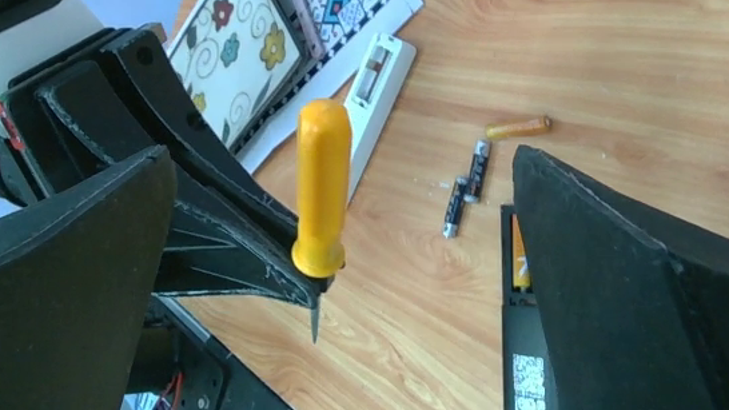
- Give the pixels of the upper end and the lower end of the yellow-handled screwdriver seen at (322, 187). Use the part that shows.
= (325, 99) and (318, 278)
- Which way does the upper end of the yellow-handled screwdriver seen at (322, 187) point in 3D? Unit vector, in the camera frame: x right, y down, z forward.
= x=0.07, y=-0.70, z=-0.71
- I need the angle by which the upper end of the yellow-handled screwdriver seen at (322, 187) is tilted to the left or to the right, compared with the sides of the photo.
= 2 degrees to the right
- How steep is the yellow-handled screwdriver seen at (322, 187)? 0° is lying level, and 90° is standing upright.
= 33 degrees
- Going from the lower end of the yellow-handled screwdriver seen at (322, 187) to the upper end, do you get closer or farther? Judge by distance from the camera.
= closer
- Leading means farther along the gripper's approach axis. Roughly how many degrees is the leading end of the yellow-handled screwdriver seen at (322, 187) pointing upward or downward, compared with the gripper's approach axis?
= 74 degrees upward
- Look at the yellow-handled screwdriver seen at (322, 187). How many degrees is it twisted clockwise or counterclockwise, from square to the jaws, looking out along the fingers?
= 4 degrees clockwise
